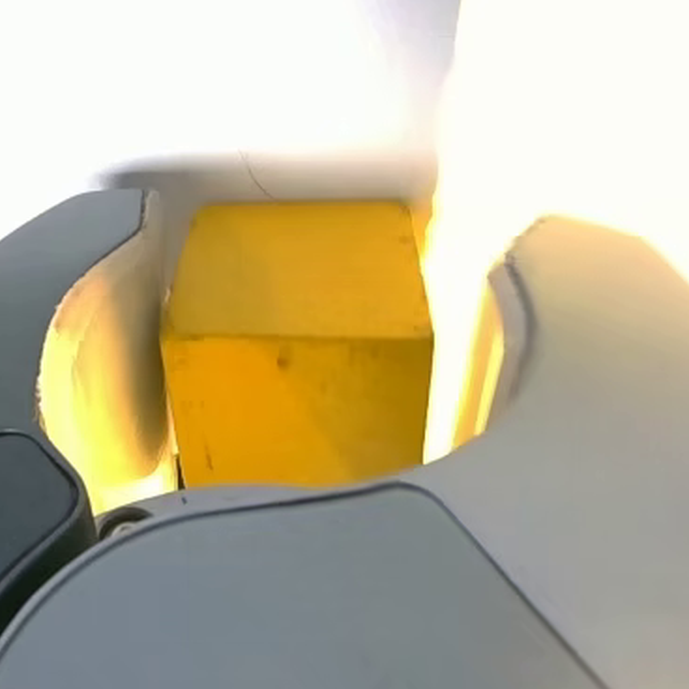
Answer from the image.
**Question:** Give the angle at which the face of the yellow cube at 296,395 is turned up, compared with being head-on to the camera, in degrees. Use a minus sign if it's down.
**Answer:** -39

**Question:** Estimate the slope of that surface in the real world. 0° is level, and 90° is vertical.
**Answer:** 5°.

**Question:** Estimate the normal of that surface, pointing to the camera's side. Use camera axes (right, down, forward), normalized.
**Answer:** (0.05, 0.58, -0.81)

